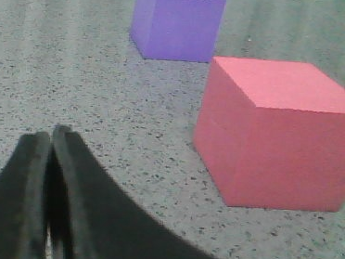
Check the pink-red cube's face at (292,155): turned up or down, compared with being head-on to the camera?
down
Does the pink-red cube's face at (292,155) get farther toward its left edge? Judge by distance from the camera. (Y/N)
N
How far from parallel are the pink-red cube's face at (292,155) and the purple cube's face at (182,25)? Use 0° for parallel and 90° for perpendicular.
2 deg
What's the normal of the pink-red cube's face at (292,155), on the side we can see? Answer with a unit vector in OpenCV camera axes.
x=0.23, y=0.53, z=-0.81
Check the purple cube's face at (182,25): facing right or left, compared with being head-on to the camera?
right
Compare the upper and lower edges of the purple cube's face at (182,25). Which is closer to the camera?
upper
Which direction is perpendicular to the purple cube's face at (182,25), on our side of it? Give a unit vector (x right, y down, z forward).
x=0.26, y=0.55, z=-0.79
